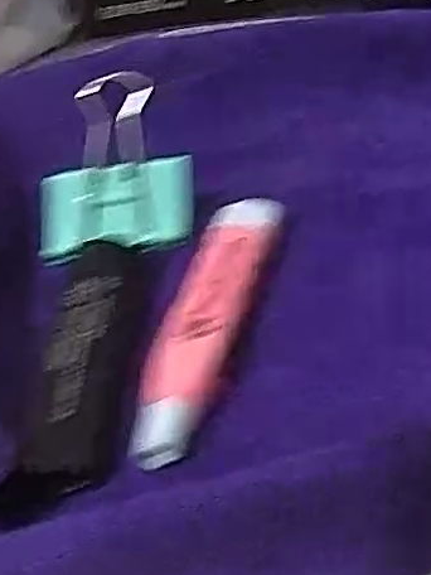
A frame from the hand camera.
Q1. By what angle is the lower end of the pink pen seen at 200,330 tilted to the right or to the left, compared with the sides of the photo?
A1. 21 deg to the left

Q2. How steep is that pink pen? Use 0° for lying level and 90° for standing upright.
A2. 5 deg

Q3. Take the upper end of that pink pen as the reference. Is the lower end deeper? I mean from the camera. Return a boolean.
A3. false

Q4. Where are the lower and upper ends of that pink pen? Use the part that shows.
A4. 151,470 and 257,193

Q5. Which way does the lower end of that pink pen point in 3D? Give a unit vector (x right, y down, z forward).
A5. [-0.26, 0.67, -0.70]

